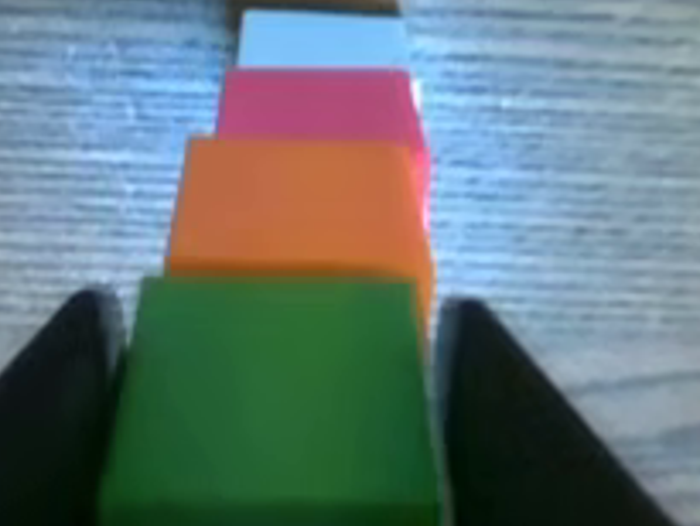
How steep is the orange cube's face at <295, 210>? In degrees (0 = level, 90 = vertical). 85 degrees
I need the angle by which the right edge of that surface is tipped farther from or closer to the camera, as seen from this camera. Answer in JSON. {"direction": "farther", "degrees": 1}
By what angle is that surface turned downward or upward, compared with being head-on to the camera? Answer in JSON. {"direction": "up", "degrees": 56}
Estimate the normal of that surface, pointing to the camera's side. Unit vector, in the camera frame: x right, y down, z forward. (0.04, -0.80, -0.60)
